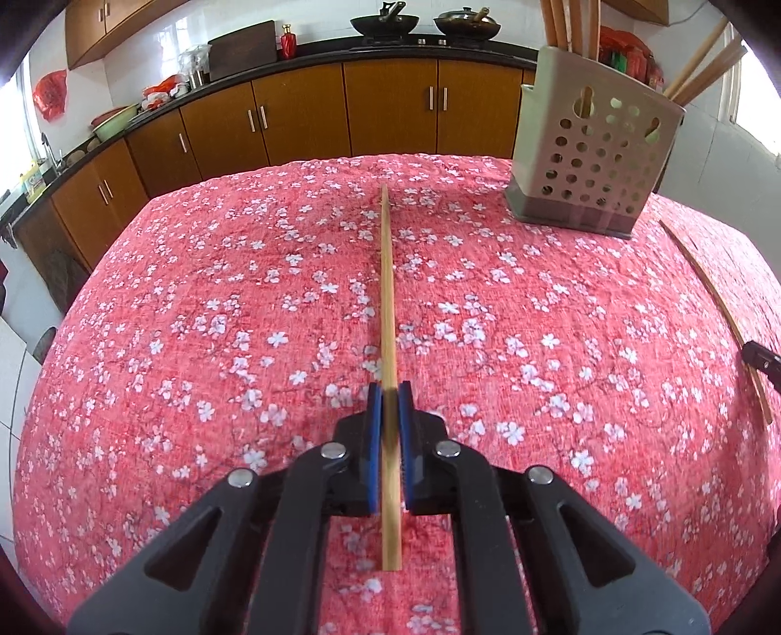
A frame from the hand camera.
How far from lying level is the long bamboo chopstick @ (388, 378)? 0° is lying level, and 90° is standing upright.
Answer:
1°
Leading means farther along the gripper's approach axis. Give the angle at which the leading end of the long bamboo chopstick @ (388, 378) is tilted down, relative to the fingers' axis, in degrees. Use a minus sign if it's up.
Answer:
-35
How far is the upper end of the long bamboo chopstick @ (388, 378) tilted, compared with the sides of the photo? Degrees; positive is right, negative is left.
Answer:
-1
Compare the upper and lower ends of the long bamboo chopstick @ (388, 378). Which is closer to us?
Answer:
lower
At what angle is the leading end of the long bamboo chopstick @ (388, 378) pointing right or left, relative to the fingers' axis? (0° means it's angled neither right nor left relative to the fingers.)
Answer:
left by 1°
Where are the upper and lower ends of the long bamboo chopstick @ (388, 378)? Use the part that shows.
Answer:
(385, 184) and (393, 570)
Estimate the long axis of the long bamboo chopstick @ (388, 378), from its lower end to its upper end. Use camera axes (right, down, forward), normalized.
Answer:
(-0.02, -0.77, 0.64)
